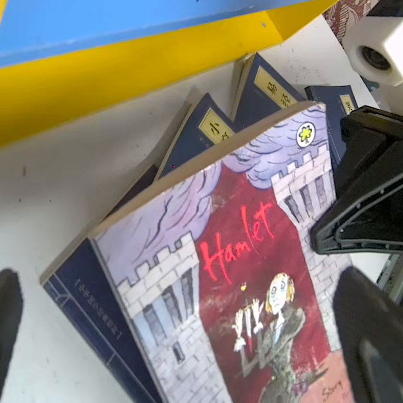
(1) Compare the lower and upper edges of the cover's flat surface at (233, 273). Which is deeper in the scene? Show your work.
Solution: Normal (right, down, forward): [0.51, 0.35, -0.79]
Result: the lower edge
